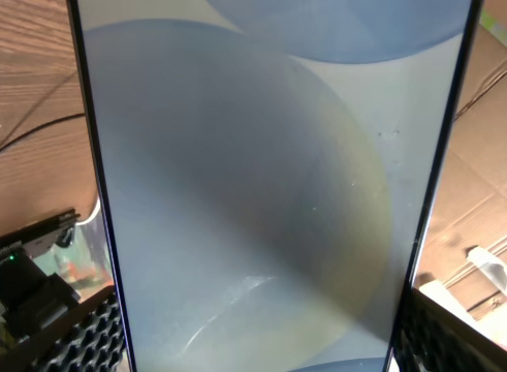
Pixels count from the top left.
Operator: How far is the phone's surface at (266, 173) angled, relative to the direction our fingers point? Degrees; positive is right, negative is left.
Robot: -1
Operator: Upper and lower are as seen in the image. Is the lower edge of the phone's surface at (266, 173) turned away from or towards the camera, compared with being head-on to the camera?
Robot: away from the camera
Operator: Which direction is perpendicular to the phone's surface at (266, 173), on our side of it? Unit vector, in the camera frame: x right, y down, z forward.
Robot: x=-0.02, y=0.36, z=-0.93
